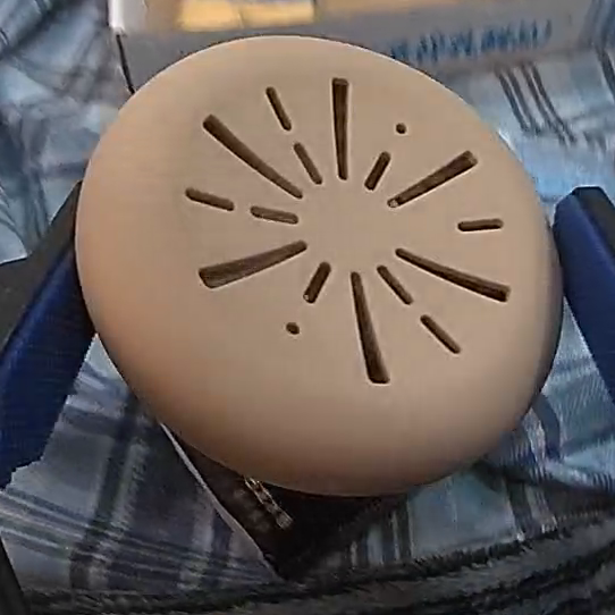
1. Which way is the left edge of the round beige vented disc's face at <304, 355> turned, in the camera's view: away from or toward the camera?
toward the camera
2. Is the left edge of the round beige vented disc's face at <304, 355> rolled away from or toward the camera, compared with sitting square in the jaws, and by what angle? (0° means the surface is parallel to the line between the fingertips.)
14 deg toward the camera
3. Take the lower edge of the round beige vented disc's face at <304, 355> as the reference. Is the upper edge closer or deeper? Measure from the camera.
deeper
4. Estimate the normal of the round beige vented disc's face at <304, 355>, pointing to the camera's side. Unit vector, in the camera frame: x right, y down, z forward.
x=0.23, y=-0.41, z=-0.88
